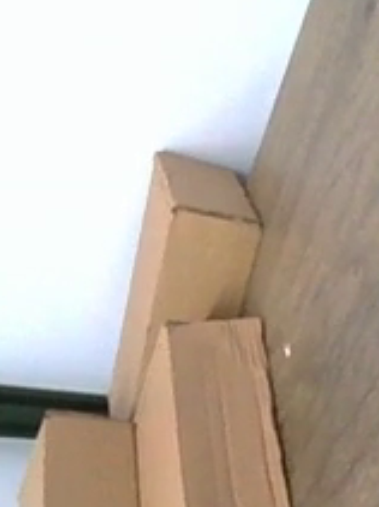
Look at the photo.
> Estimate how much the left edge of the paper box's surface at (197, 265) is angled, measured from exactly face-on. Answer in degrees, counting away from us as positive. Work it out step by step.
Normal (right, down, forward): [0.06, 0.39, -0.92]
Result: -4
